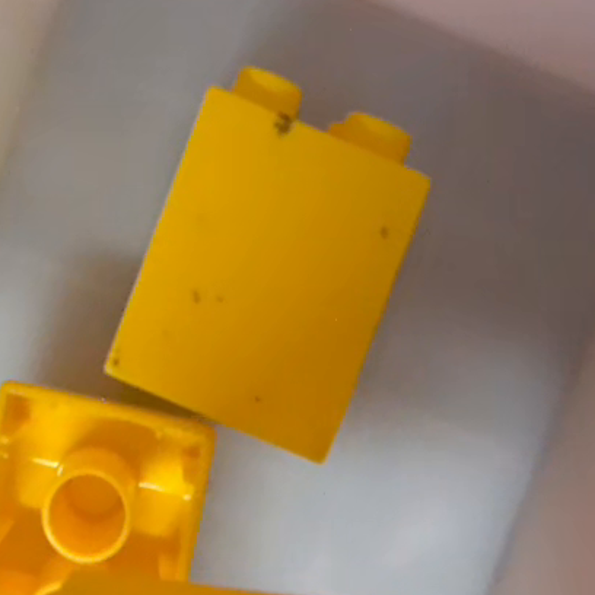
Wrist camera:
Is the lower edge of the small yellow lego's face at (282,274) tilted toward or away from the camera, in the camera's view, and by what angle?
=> away from the camera by 3°
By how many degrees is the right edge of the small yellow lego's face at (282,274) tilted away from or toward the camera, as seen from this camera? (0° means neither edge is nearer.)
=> away from the camera by 5°
